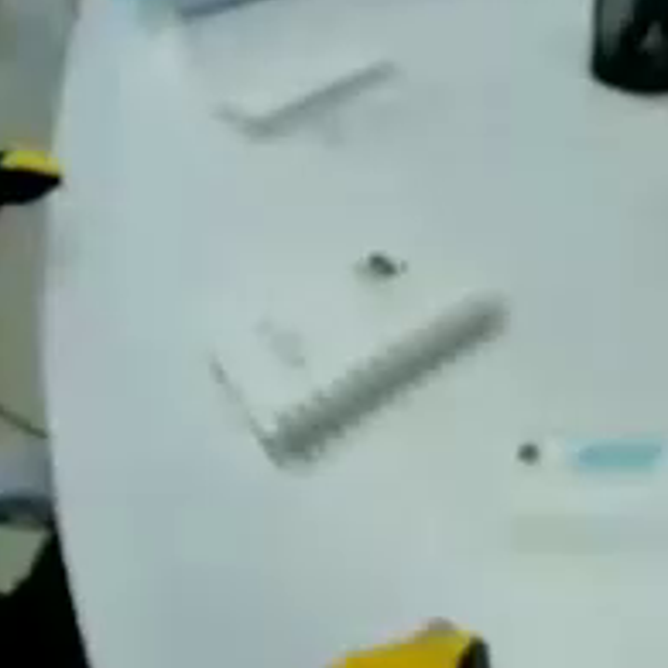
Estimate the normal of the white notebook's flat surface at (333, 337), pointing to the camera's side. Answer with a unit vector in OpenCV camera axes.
x=-0.28, y=-0.73, z=-0.63
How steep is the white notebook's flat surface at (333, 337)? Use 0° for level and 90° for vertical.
2 degrees.
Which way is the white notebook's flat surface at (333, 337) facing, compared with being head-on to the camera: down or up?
Up.
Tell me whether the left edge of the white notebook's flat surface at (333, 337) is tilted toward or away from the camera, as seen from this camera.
Away.
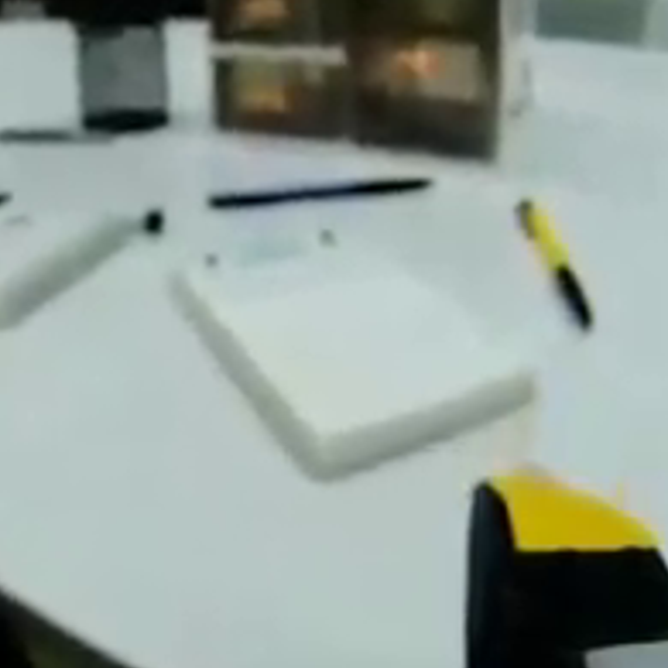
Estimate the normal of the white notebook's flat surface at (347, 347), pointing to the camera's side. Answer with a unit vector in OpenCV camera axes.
x=0.04, y=-0.86, z=-0.51
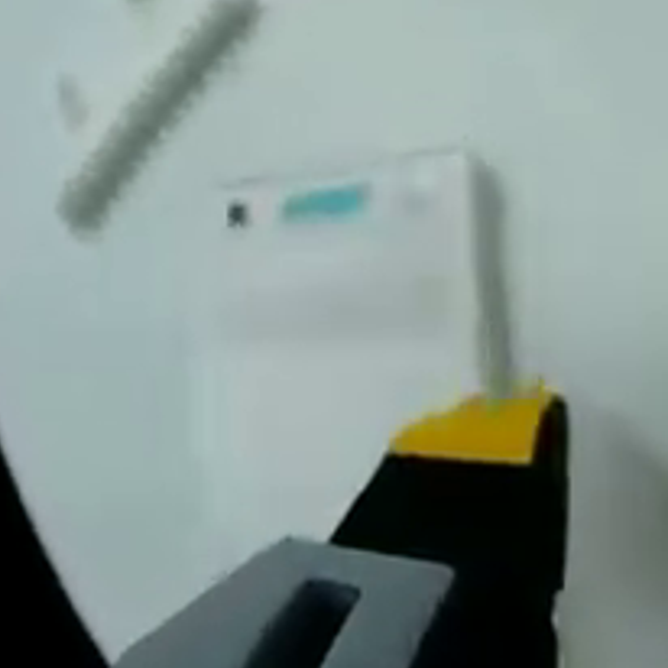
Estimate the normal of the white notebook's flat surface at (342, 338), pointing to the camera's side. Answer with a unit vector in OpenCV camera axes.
x=-0.50, y=-0.09, z=-0.86
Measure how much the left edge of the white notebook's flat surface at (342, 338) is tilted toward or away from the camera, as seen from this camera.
29 degrees away.
